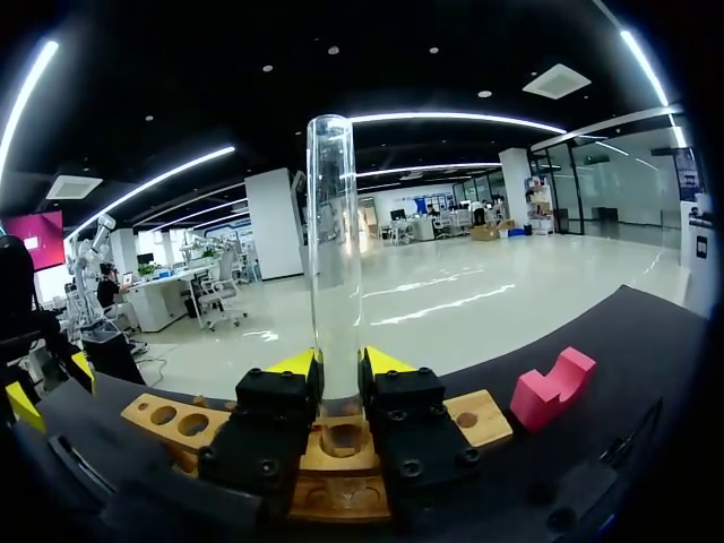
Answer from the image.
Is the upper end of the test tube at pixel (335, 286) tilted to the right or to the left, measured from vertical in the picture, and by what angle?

2 deg left

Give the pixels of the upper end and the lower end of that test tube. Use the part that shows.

(330, 115) and (344, 456)

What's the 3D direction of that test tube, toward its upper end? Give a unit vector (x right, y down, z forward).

(-0.04, -1.00, -0.01)

